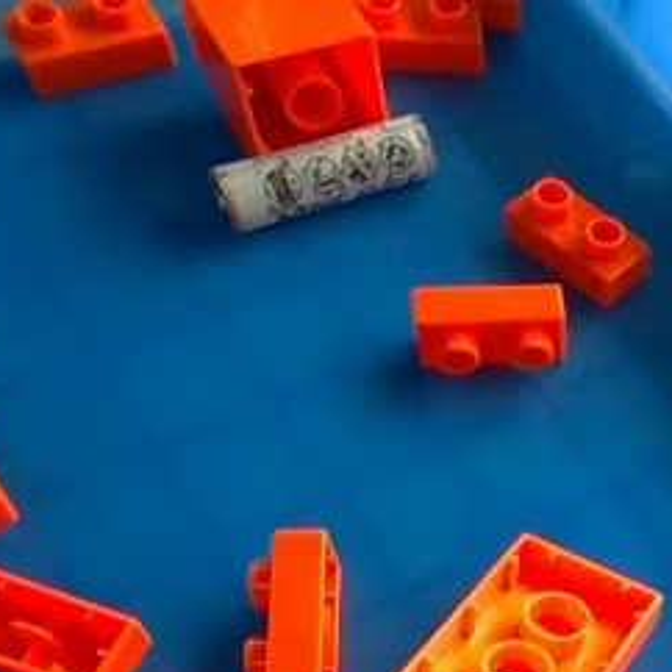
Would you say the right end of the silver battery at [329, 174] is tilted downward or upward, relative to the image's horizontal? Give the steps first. Ends: right [431, 143]; left [223, 206]
Result: up
